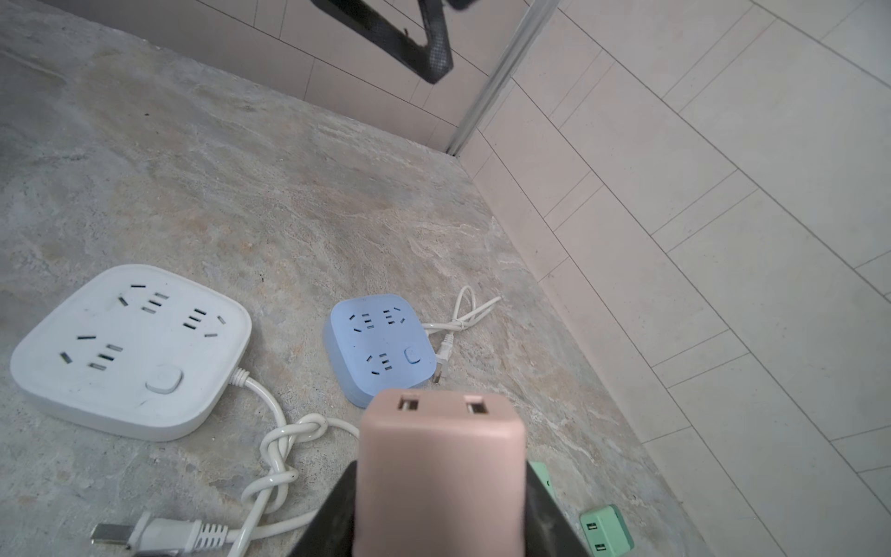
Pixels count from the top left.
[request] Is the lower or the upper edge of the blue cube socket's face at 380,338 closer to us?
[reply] the lower edge
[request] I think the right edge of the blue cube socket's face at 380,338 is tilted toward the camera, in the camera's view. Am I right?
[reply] no
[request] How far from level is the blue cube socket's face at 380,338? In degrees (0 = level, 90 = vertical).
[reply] 3 degrees
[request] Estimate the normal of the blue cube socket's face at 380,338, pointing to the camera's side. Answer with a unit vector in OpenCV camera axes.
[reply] [0.54, -0.60, -0.59]
